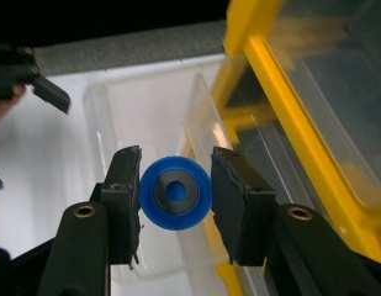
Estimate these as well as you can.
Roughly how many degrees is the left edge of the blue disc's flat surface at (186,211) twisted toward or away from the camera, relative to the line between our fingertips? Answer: 3 degrees away from the camera.
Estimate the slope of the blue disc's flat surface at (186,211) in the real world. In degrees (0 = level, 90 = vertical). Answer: 14 degrees.
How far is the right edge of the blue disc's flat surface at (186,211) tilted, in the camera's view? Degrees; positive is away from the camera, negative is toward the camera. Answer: 5
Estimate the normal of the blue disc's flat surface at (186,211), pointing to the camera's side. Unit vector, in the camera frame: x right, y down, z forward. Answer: x=0.10, y=-0.22, z=-0.97
